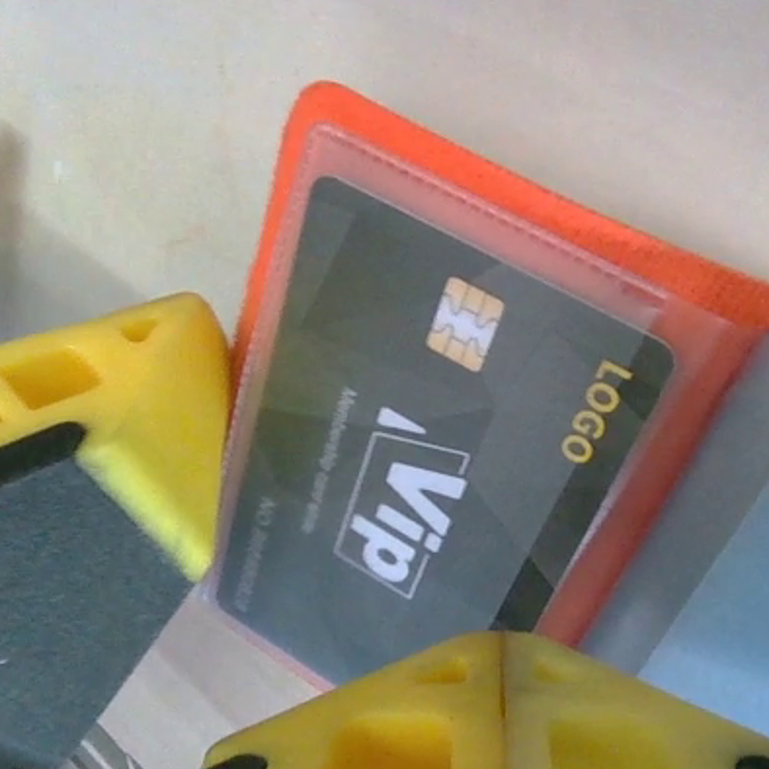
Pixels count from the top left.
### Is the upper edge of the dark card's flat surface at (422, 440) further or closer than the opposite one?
Closer

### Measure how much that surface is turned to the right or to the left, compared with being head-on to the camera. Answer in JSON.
{"direction": "left", "degrees": 30}

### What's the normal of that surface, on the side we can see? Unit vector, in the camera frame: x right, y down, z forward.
[-0.51, 0.27, -0.81]

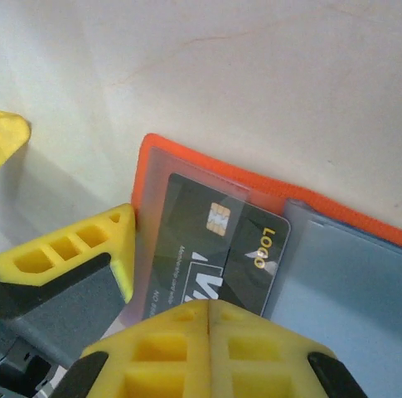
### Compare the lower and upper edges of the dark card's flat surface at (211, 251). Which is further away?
The lower edge

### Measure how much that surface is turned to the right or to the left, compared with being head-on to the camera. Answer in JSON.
{"direction": "left", "degrees": 33}

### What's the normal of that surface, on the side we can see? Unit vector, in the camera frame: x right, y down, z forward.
[-0.54, 0.16, -0.83]

